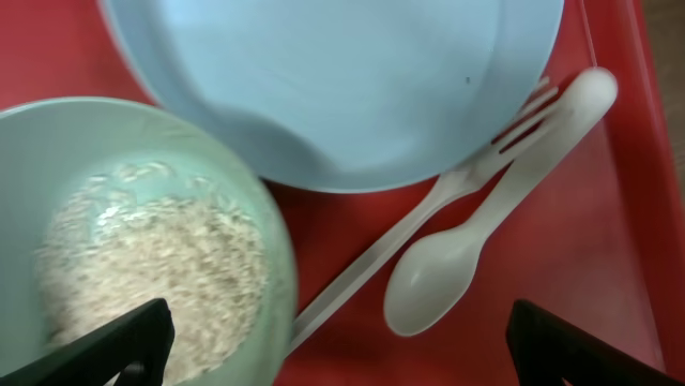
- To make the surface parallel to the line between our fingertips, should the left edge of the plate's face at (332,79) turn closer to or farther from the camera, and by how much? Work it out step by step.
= Normal (right, down, forward): (0.13, 0.03, -0.99)
Line between the fingertips: (1.00, 0.01, 0.00)
Result: turn it farther from the camera by 8 degrees
